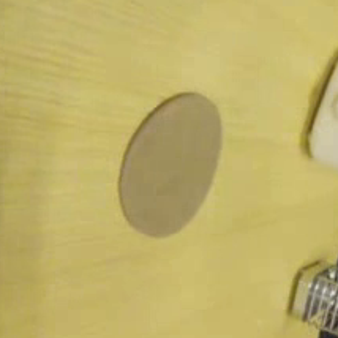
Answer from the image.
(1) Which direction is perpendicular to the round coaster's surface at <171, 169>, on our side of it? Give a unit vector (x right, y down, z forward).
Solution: (0.75, 0.32, -0.58)
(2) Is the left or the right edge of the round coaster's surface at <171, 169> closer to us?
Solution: the left edge
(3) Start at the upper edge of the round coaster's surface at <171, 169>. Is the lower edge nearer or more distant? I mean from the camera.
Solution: more distant
